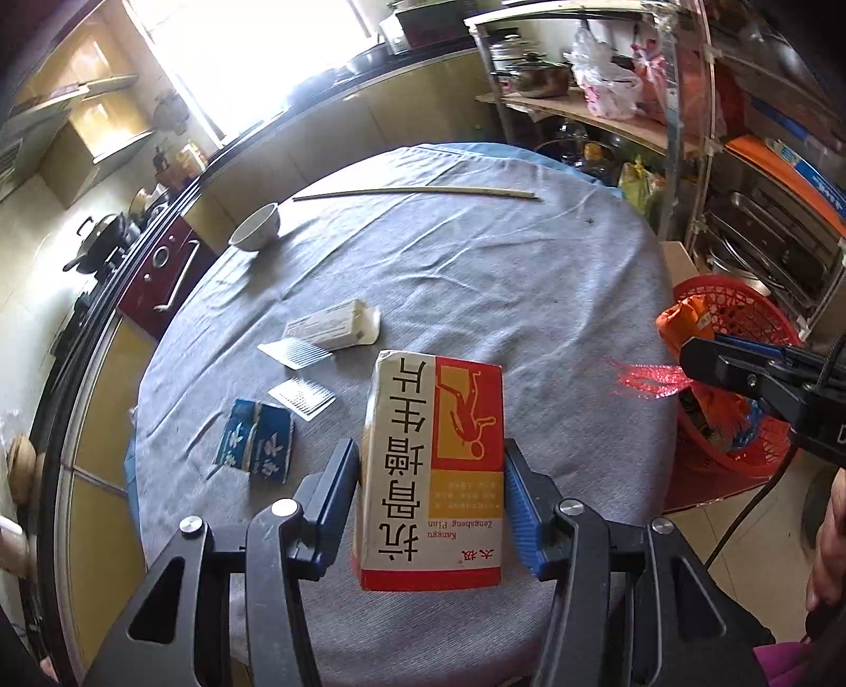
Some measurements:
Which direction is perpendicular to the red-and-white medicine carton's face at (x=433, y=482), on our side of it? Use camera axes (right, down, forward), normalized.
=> (0.24, -0.42, -0.87)
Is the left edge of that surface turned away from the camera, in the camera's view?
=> No
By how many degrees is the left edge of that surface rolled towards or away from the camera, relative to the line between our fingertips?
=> Towards by 13 degrees
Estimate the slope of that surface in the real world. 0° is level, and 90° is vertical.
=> 35 degrees
